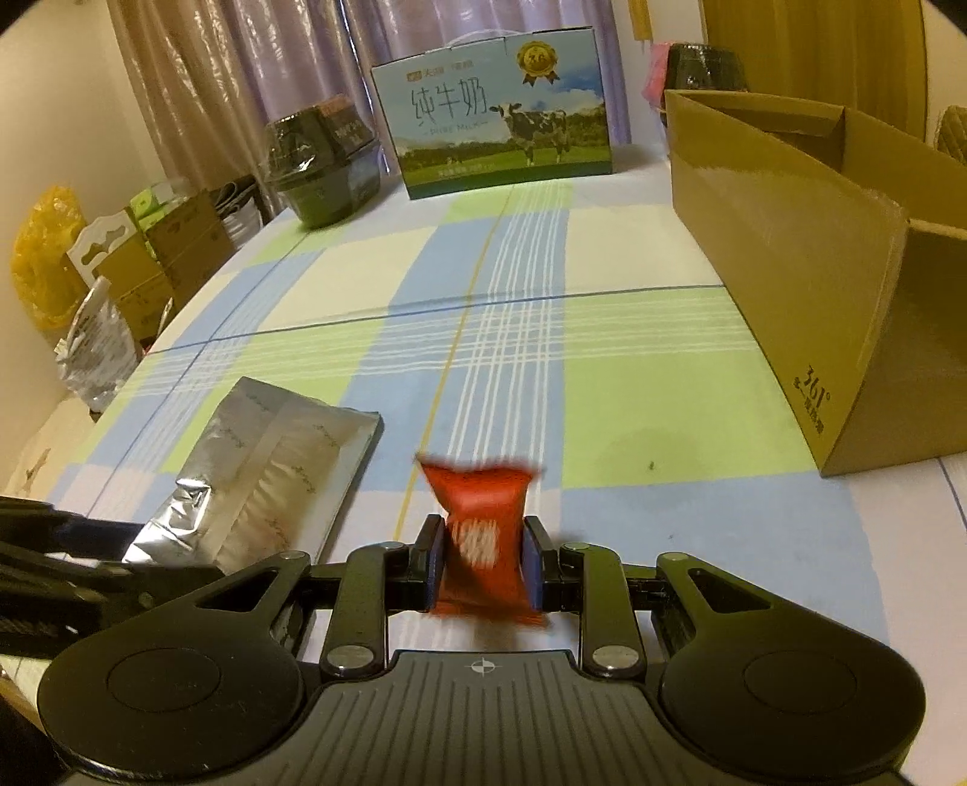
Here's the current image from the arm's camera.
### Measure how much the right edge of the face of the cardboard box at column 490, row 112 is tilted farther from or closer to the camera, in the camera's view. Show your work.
Normal (right, down, forward): x=-0.13, y=0.70, z=-0.71
Result: closer to the camera by 7°

